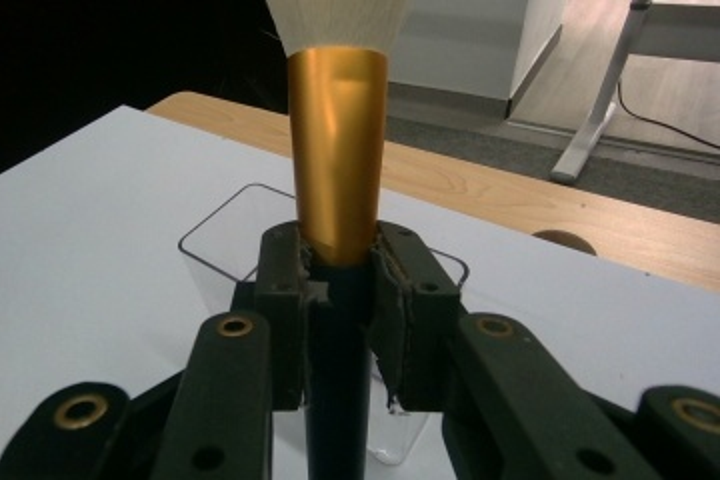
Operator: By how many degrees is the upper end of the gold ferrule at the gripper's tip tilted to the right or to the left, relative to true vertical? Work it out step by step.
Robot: Ends: upper 341,47; lower 339,265
Axis, lower to upper (right, down, forward): [0.03, -0.94, -0.33]
Up: [-0.03, -0.71, -0.70]
Result: Right by 5°.
